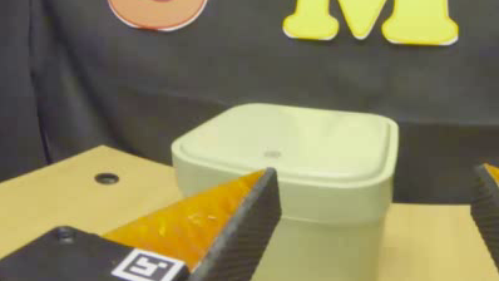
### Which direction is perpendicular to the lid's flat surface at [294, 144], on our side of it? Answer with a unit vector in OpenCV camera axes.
(0.00, -0.92, -0.39)

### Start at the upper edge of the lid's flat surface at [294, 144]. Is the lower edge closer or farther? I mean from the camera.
Closer

